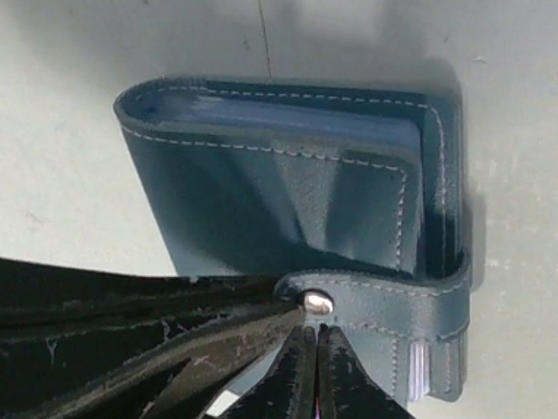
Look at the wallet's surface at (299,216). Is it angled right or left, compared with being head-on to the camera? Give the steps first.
Normal (right, down, forward): [-0.38, 0.60, -0.70]
Result: Left
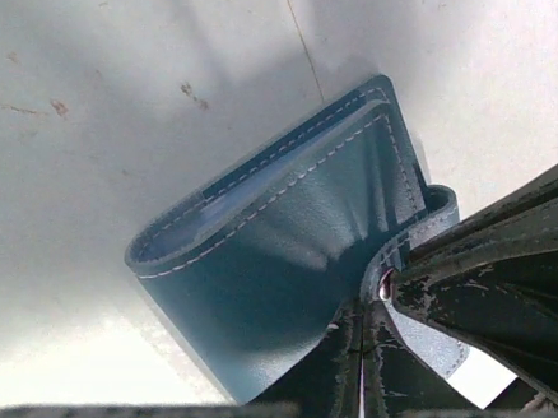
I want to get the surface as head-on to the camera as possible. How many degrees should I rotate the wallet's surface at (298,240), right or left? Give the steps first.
Normal (right, down, forward): [0.49, 0.28, -0.82]
Result: Turn it left by 34°
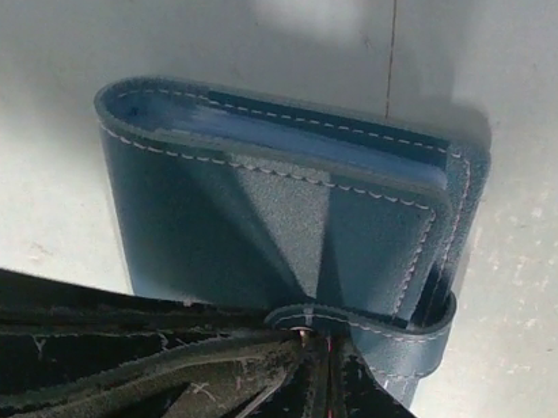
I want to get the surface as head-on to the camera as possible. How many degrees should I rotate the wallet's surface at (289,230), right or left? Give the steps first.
Normal (right, down, forward): [-0.25, 0.58, -0.78]
Result: Turn it right by 17°
